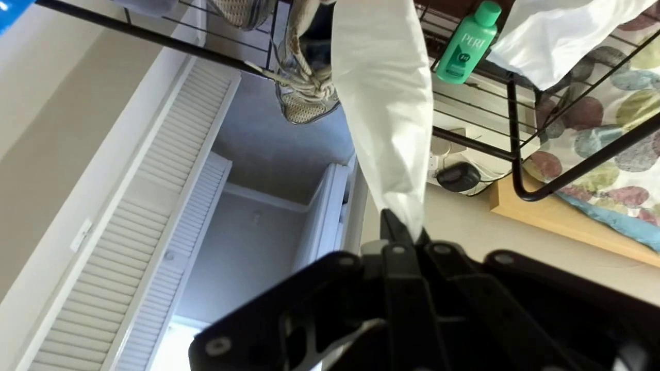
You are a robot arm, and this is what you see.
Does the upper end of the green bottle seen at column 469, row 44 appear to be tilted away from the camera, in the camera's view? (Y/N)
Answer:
N
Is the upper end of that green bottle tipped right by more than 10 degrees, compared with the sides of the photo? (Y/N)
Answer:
Y
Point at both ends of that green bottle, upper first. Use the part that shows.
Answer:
column 495, row 2 and column 444, row 82
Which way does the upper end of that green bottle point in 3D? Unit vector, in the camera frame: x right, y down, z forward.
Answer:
(0.26, -0.56, -0.79)
